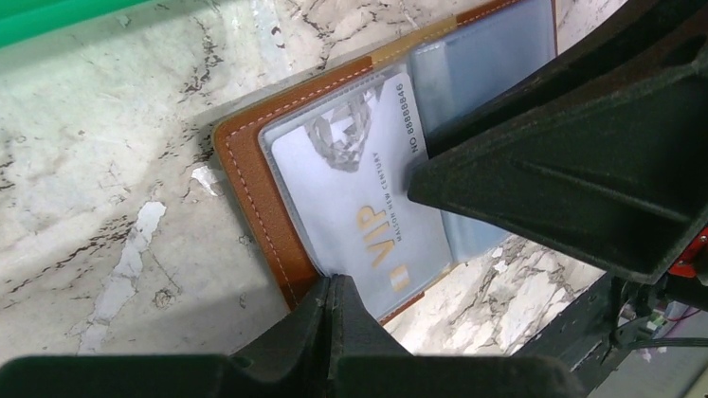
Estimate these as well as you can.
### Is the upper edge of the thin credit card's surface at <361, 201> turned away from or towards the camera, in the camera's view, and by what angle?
18 degrees towards the camera

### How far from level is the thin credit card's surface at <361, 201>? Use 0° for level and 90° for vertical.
2 degrees

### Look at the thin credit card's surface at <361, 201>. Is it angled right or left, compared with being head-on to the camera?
Right

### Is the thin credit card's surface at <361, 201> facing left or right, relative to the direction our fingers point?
Right

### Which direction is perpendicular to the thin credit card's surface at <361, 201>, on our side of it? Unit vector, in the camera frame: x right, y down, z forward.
x=0.56, y=0.25, z=-0.79

